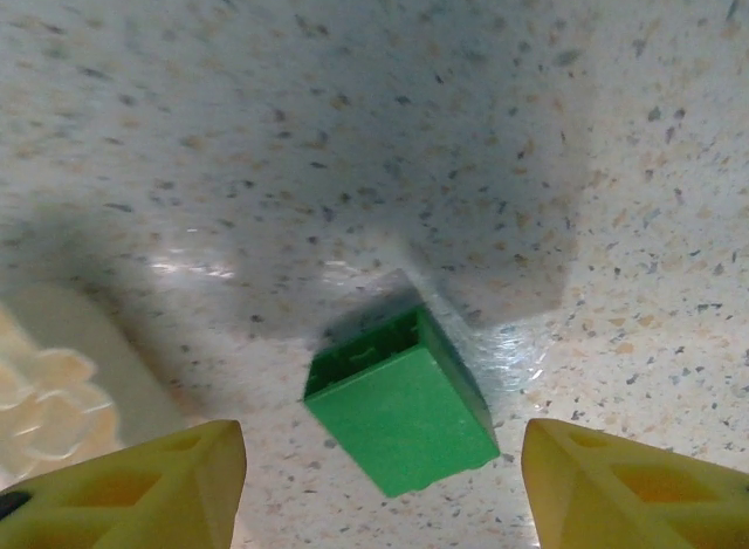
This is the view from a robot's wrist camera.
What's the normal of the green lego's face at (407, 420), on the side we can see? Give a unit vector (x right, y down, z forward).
(-0.01, 0.46, -0.89)
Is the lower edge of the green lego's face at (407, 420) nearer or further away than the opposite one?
further away
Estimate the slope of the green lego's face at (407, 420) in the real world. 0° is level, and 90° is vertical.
1°
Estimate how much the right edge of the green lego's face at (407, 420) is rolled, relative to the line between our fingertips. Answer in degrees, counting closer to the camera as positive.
0
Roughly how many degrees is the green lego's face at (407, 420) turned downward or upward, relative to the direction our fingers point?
1° downward
